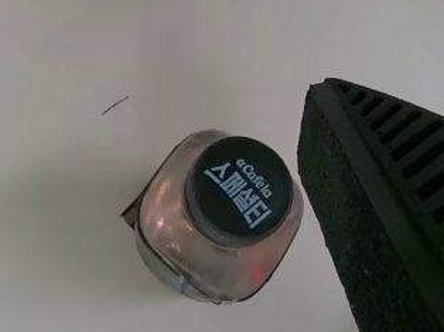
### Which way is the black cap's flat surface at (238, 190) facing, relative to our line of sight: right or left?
Right.

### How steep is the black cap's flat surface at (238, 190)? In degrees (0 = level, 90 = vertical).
2°.

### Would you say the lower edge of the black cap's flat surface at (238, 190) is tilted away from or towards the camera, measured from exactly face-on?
Towards.

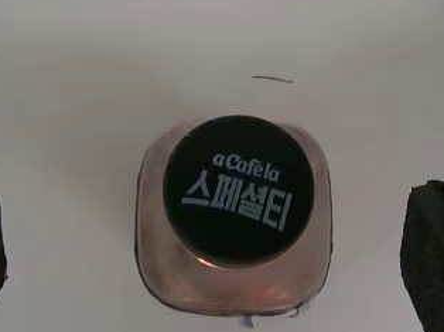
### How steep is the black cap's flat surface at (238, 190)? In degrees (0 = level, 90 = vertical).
5°.

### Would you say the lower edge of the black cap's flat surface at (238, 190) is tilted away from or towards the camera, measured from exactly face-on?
Towards.

